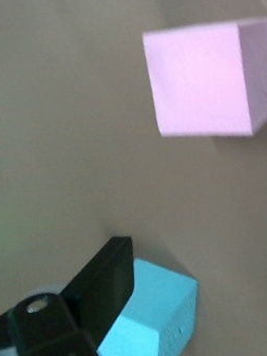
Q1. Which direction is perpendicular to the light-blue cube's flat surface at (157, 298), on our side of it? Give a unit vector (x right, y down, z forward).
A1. (0.01, -0.87, -0.49)

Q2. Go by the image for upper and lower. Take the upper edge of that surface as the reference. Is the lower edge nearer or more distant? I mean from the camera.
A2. nearer

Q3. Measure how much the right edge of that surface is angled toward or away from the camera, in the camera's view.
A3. away from the camera by 1°

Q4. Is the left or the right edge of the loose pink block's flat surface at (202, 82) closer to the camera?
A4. the right edge

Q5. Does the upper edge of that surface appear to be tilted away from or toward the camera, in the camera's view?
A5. toward the camera

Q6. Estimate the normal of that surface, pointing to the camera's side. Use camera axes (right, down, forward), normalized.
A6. (-0.56, 0.38, -0.73)

